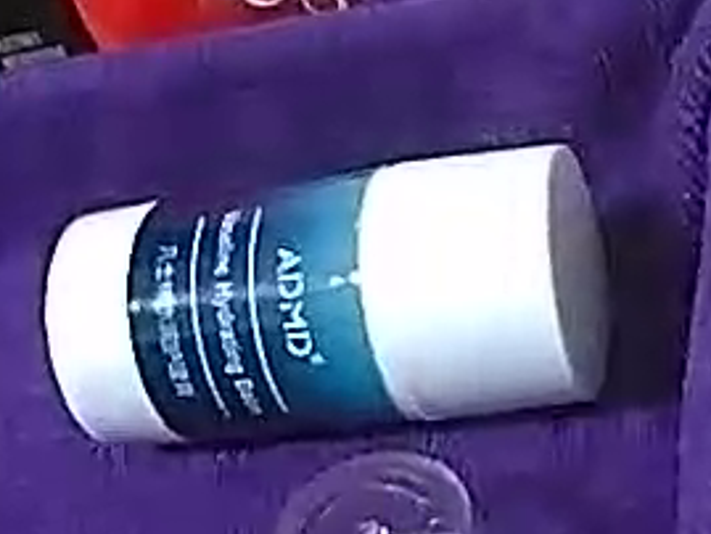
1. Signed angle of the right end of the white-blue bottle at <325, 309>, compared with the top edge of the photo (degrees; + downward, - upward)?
-7
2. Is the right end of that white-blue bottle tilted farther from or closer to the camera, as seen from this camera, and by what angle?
21 degrees closer
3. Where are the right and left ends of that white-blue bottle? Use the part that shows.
<607, 273> and <42, 346>
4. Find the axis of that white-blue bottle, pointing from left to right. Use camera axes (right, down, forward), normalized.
[0.94, -0.13, -0.32]
